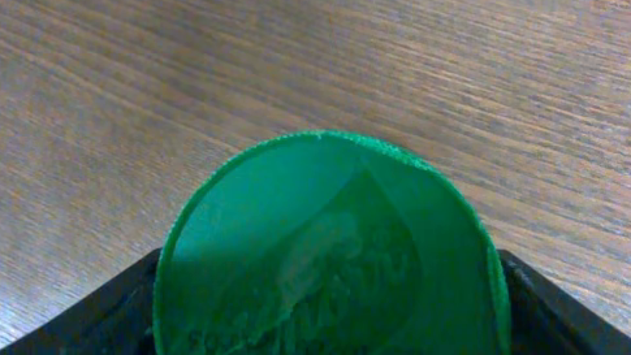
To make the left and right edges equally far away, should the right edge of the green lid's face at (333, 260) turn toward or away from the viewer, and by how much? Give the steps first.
Normal (right, down, forward): [-0.07, -0.12, -0.99]
Result: turn it away from the viewer by 2°
